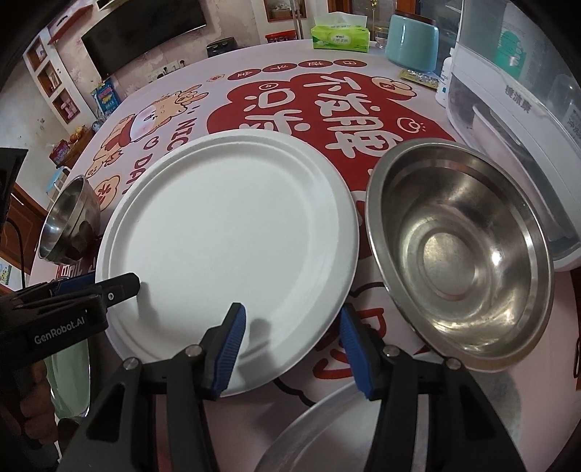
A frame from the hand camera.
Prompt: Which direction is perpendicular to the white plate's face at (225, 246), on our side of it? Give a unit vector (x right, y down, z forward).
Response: x=-0.12, y=-0.45, z=-0.88

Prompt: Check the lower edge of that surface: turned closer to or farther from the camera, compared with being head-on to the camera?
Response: closer to the camera

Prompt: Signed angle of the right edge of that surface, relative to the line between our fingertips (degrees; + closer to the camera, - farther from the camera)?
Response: 7

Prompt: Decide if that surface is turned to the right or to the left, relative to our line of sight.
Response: to the left

